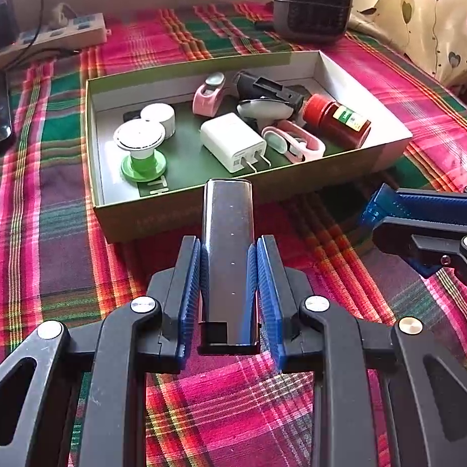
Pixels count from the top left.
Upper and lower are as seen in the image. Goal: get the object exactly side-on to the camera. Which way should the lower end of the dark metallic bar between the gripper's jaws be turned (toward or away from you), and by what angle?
Turn it away from me by 28°

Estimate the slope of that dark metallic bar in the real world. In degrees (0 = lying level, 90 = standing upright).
1°

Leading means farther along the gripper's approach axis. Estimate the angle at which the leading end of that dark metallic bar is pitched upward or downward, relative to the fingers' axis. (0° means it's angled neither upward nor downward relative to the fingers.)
Upward by 30°

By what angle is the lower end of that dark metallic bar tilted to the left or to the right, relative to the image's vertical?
To the right by 1°

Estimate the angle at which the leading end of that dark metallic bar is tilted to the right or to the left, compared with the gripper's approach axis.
To the left by 1°

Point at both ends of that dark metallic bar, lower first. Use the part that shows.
<229, 354> and <225, 179>

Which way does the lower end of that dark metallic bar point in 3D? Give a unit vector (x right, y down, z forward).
(0.03, 0.84, -0.53)

